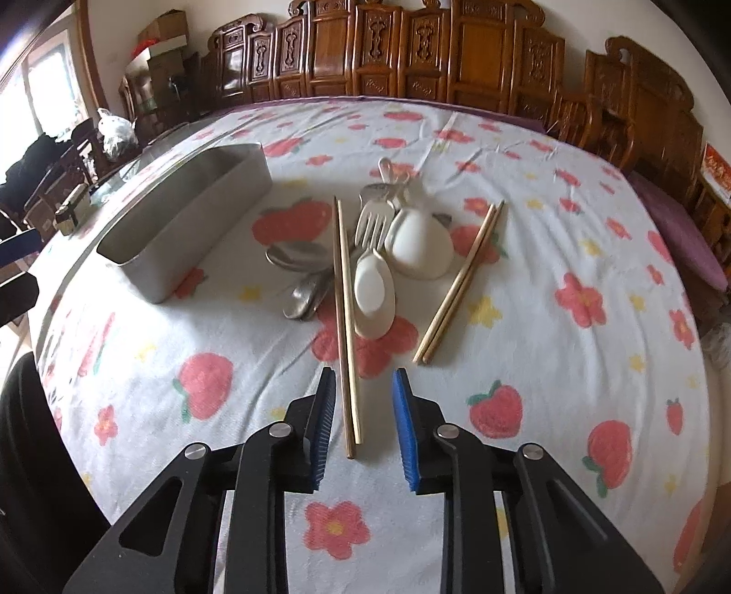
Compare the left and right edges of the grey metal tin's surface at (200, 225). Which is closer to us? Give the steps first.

Normal (right, down, forward): (0.93, 0.28, -0.24)
Result: left

